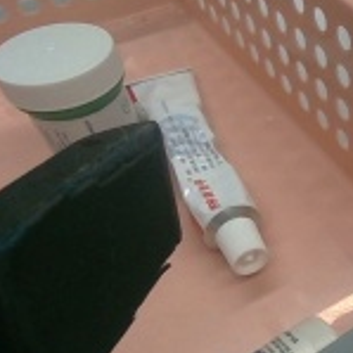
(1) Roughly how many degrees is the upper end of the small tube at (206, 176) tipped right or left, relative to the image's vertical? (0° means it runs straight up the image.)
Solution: Left by 25°
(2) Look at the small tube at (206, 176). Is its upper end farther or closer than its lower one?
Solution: Farther
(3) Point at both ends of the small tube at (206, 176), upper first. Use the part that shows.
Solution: (158, 74) and (253, 273)
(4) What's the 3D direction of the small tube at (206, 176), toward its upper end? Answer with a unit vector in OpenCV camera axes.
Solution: (-0.24, -0.63, 0.74)
